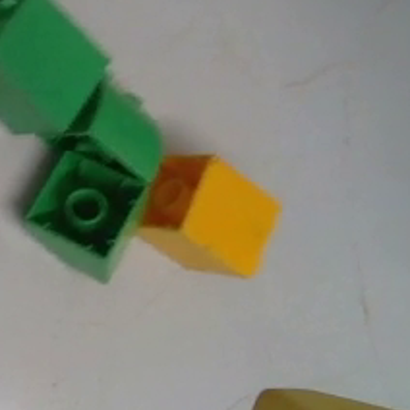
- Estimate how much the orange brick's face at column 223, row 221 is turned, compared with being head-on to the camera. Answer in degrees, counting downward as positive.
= 5
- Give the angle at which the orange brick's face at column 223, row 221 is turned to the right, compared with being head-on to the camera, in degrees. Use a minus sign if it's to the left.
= 46
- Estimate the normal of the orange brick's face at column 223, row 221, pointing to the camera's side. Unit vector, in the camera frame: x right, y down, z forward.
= (0.71, 0.04, -0.71)
